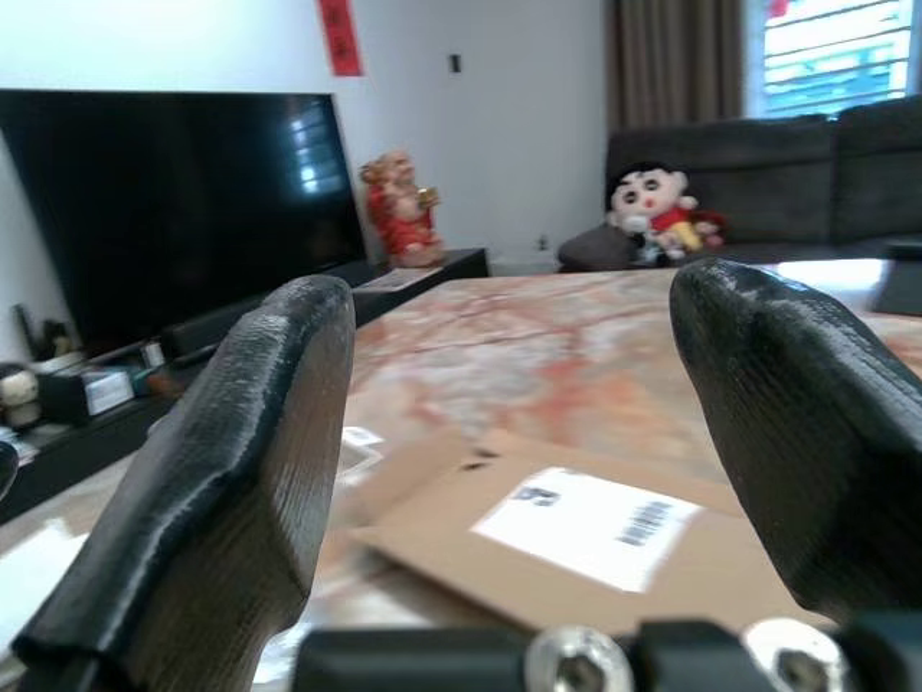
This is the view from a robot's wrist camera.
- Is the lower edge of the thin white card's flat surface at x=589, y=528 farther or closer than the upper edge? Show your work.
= Normal (right, down, forward): (-0.14, -0.95, -0.28)
Result: Closer.
